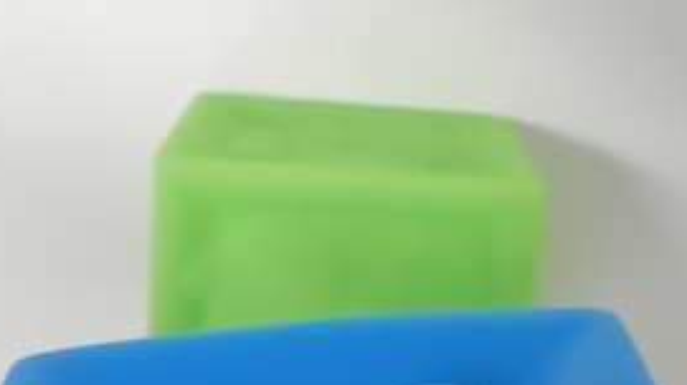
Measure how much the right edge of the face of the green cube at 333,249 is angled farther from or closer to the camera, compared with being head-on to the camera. 1° closer.
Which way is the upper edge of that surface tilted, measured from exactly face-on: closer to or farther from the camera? Closer.
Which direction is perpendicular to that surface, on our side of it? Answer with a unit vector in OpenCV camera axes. x=0.00, y=0.19, z=-0.98
